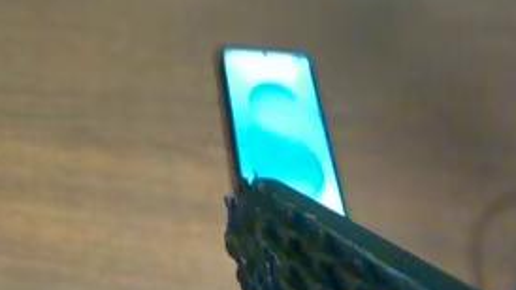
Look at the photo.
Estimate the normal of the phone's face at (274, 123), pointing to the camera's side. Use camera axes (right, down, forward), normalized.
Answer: x=0.40, y=-0.34, z=-0.85
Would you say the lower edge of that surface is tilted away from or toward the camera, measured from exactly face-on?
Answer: Toward.
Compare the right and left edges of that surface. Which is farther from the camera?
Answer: Right.
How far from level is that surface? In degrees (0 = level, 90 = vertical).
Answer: 0°.
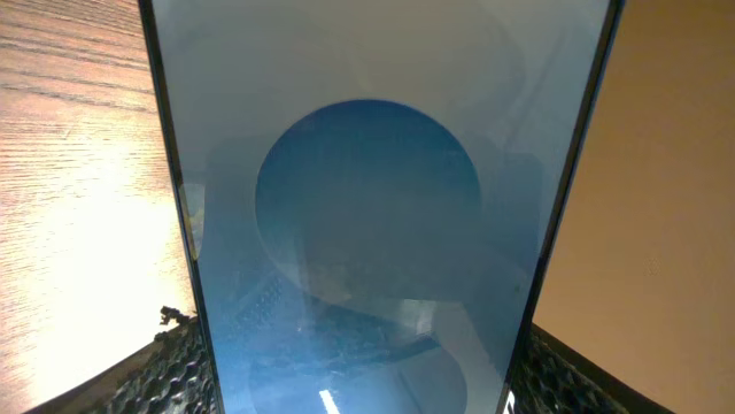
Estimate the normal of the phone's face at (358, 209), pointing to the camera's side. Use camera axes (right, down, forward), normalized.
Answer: x=0.03, y=0.36, z=-0.93
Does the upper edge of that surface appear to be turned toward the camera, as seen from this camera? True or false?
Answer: True.
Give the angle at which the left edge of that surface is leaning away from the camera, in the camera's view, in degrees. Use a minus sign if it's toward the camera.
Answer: 0
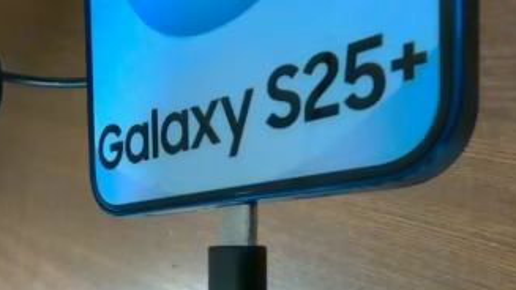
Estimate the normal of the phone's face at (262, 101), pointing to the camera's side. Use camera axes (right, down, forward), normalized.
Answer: x=-0.61, y=-0.15, z=-0.78
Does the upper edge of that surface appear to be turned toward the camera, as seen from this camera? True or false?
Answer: False.
